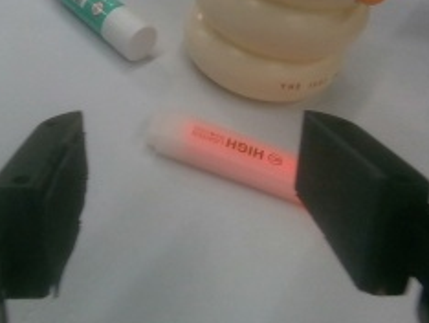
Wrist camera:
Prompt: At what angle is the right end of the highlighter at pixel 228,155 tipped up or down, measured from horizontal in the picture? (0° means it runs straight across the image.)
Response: Down by 21 deg.

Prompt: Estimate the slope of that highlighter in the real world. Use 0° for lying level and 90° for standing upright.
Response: 1 deg.

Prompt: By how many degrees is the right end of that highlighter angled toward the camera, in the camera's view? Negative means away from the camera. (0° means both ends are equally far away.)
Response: -4

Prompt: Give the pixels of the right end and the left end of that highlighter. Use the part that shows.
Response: 309,185 and 153,127

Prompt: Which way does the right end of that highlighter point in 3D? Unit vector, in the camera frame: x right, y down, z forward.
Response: (0.94, 0.35, 0.04)

